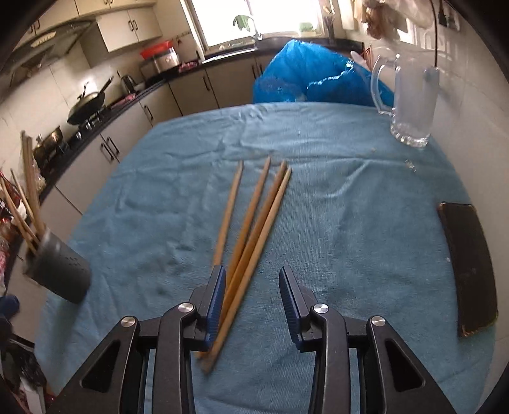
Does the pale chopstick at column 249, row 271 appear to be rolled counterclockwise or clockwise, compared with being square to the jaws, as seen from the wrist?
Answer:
Clockwise
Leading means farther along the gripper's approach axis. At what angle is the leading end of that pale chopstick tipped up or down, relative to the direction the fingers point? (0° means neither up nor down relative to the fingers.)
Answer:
Up by 45 degrees
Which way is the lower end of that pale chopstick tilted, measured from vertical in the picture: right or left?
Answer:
Left
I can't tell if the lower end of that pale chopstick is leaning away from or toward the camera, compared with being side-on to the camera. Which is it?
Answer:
Toward the camera
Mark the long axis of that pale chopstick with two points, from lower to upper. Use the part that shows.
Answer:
column 205, row 372 and column 290, row 167
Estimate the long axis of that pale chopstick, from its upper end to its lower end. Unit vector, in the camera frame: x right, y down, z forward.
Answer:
[-0.35, 0.77, -0.53]
